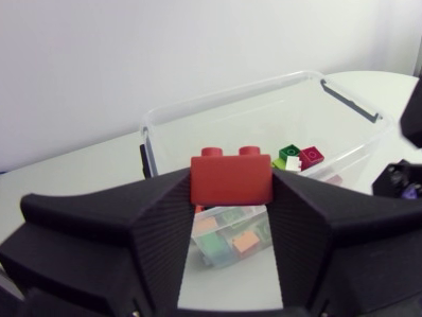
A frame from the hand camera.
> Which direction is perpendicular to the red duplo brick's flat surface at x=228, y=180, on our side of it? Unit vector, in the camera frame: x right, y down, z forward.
x=-0.10, y=-0.09, z=-0.99
